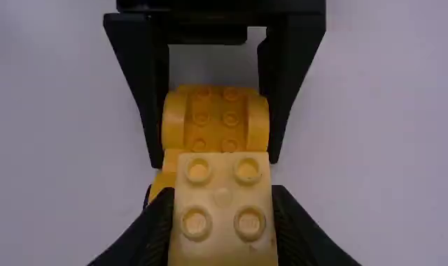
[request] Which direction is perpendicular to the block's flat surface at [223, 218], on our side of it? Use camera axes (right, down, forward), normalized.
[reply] x=0.00, y=-0.43, z=-0.90
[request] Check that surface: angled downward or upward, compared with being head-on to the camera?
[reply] Up
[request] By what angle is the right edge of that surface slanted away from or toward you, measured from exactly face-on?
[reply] 0 degrees
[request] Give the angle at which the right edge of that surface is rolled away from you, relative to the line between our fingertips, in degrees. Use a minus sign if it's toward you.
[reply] 1
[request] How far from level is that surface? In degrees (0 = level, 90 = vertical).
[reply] 3 degrees
